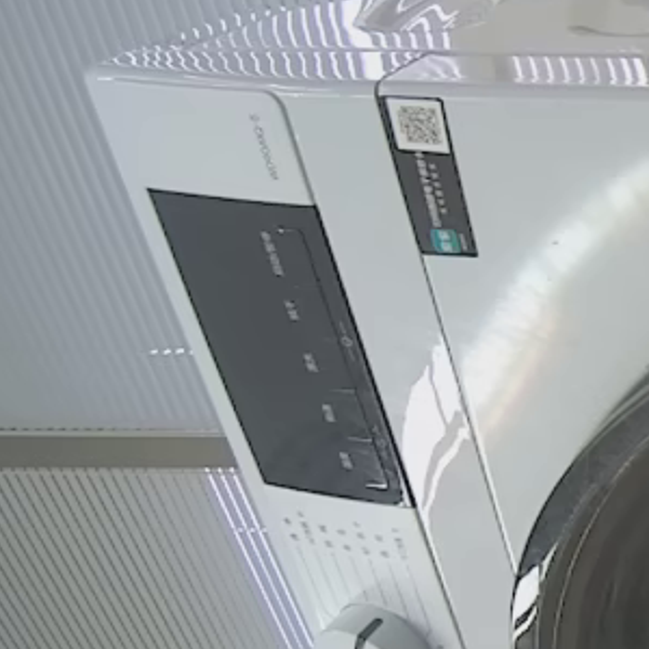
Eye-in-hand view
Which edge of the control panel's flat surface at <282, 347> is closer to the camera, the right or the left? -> the right edge
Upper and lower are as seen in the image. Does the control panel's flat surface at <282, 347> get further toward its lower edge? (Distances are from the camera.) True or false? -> true
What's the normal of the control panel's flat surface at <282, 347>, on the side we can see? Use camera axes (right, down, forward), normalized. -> x=-0.52, y=0.46, z=-0.72
